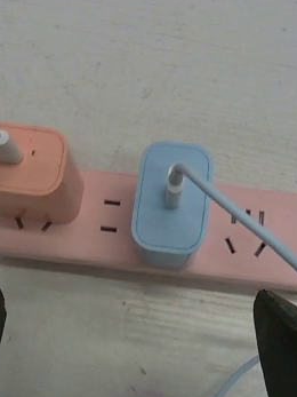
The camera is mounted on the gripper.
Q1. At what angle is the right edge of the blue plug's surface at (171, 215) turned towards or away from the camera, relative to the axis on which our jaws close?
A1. 4 deg towards the camera

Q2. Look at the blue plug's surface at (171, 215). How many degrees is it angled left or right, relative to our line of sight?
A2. 1 deg left

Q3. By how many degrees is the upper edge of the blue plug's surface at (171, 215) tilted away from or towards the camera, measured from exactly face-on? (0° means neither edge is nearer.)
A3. 15 deg away from the camera

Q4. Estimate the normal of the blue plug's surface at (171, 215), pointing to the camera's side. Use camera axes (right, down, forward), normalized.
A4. (-0.07, -0.30, -0.95)

